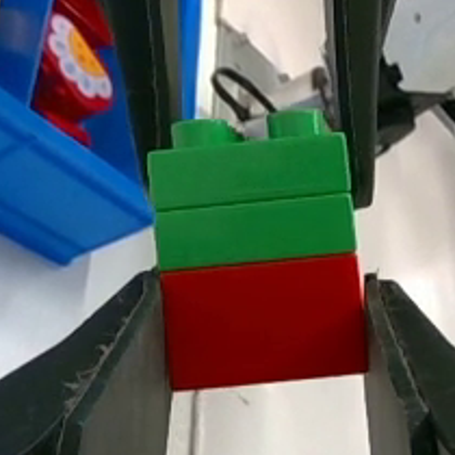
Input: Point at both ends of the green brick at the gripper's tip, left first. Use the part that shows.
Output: (157, 244) and (354, 221)
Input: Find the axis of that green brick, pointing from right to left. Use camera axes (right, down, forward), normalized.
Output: (-0.99, 0.12, 0.11)
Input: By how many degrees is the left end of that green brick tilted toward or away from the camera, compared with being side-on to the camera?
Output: 4° away
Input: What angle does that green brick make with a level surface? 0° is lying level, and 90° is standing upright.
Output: 60°
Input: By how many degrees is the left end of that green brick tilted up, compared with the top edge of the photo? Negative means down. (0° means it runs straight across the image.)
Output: -7
